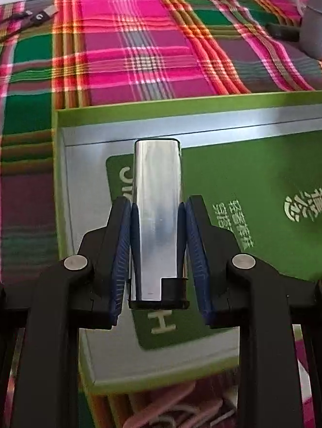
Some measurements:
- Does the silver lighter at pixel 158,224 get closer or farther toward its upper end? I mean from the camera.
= farther
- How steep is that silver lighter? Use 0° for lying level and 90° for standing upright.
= 3 deg
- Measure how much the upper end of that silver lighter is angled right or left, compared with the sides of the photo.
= left by 2 deg
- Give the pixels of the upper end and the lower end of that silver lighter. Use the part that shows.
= 155,138 and 160,309
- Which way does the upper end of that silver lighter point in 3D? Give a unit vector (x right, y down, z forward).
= [-0.03, -0.95, 0.32]
